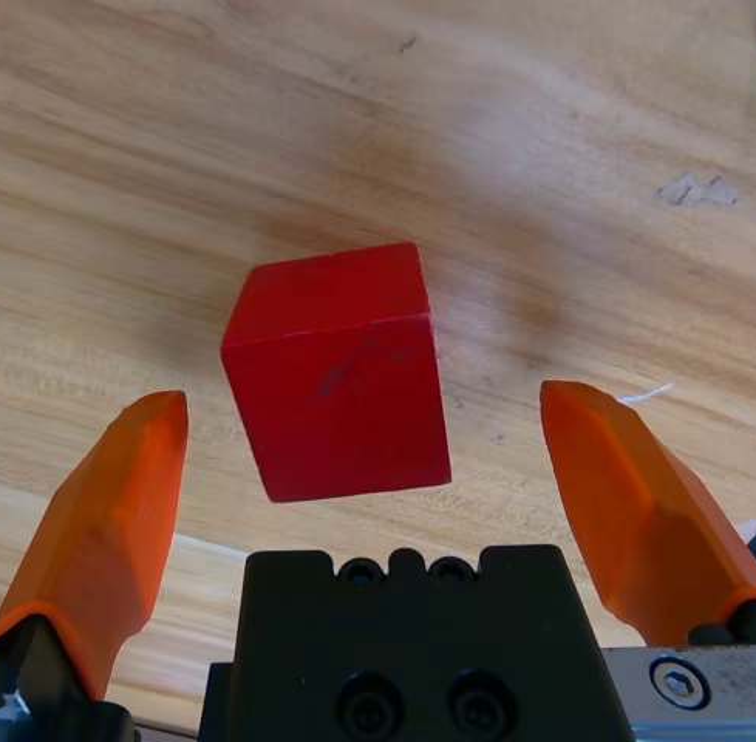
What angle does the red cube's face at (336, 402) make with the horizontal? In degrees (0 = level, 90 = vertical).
1°

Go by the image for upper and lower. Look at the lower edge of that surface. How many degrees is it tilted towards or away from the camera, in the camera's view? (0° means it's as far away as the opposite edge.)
away by 33°

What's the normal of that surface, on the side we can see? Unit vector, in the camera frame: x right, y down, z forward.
x=0.03, y=0.50, z=-0.87

